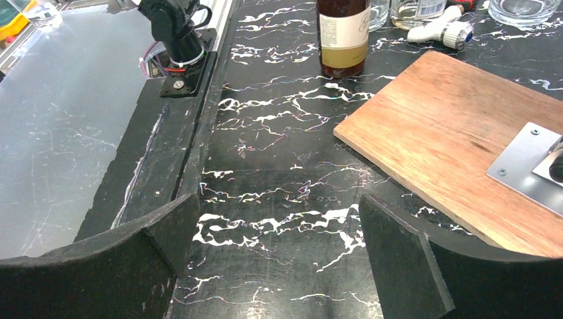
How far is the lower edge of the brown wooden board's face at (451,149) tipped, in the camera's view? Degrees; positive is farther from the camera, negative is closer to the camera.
-38
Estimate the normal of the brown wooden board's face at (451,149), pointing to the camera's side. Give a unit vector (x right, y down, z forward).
x=-0.16, y=-0.57, z=-0.81
